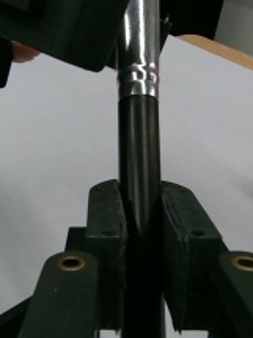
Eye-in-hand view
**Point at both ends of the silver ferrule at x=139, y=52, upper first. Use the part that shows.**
x=142, y=0 and x=136, y=98

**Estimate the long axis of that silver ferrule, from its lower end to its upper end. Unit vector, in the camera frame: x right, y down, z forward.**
(0.06, -0.98, 0.17)

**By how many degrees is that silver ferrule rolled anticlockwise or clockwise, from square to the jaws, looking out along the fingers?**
Clockwise by 4 degrees

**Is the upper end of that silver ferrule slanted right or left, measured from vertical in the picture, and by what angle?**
Right by 3 degrees

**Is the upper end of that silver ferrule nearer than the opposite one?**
No

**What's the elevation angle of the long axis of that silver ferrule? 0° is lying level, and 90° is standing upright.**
42 degrees

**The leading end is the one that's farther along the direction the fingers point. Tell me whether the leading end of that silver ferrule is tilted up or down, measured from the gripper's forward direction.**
Up

